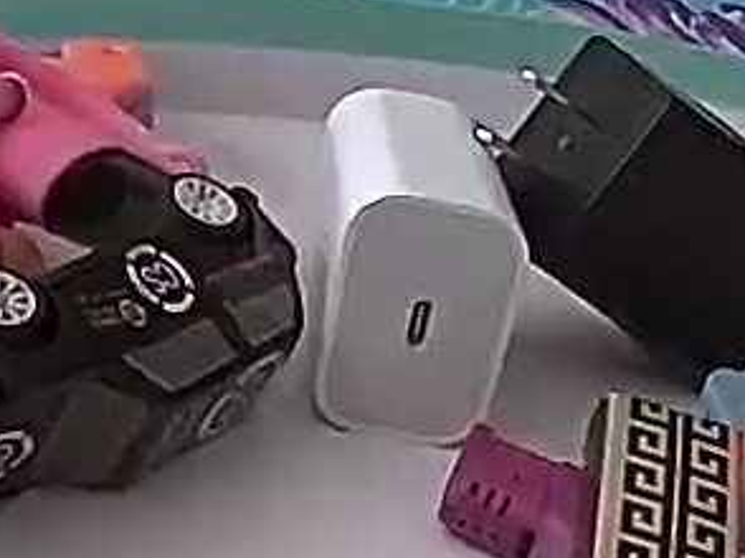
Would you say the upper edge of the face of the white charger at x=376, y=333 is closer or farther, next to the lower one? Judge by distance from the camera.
closer
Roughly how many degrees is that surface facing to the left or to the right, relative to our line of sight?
right by 3 deg
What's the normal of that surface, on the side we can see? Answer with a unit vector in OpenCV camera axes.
x=0.04, y=0.46, z=-0.89
